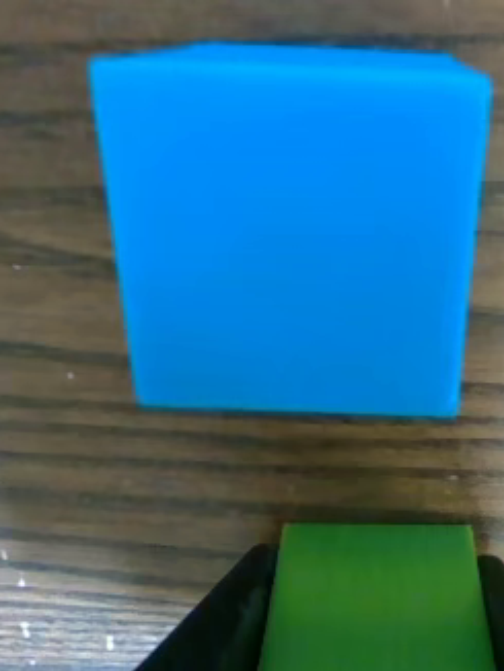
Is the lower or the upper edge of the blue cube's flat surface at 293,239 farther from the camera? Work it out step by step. Normal (right, down, forward): [-0.18, 0.40, -0.90]
Result: lower
